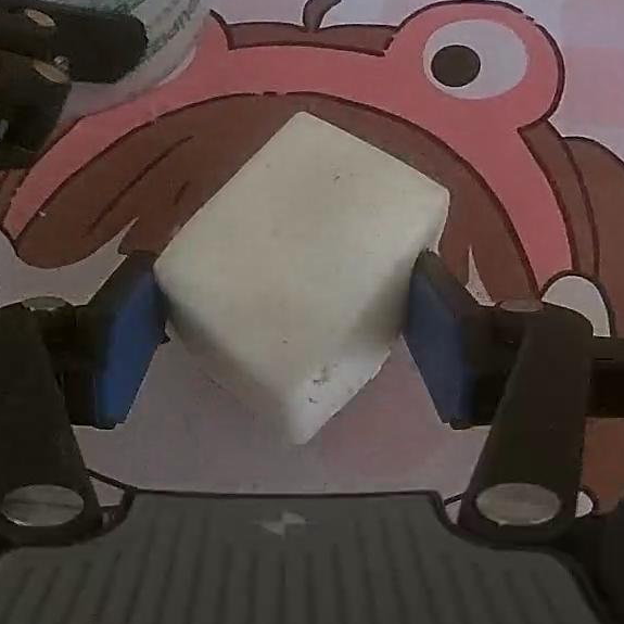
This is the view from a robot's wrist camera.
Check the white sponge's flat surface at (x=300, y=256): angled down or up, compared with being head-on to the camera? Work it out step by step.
Normal (right, down, forward): (-0.09, -0.43, -0.90)
Result: Up
